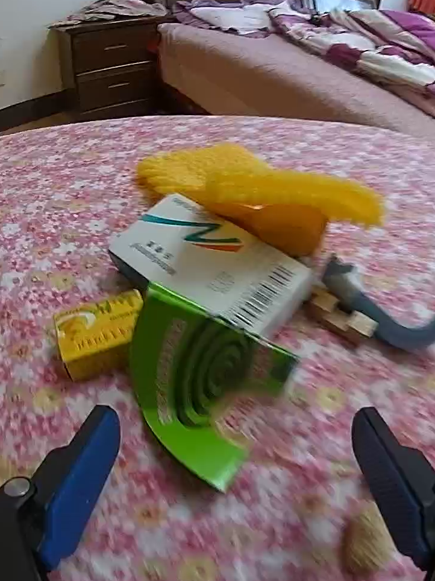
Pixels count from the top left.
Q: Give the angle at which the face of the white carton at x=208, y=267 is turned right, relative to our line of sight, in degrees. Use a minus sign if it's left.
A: -8
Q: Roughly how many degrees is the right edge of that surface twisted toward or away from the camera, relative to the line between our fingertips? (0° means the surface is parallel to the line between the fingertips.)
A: 4 degrees toward
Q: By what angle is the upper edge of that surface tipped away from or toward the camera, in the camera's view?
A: 36 degrees away
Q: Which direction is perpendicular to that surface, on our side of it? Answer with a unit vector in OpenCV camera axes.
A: [-0.10, -0.53, -0.84]
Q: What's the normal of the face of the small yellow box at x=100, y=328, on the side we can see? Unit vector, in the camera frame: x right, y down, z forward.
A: [0.08, -0.65, -0.75]
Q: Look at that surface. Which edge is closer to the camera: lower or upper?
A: lower
